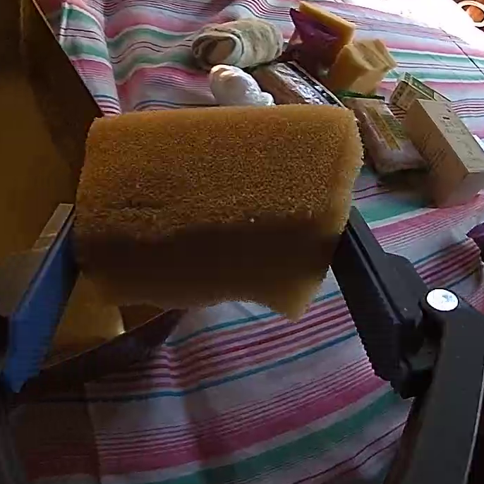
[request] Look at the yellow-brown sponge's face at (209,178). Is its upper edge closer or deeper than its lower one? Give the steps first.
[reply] Normal (right, down, forward): x=-0.07, y=-0.40, z=-0.91
Result: deeper
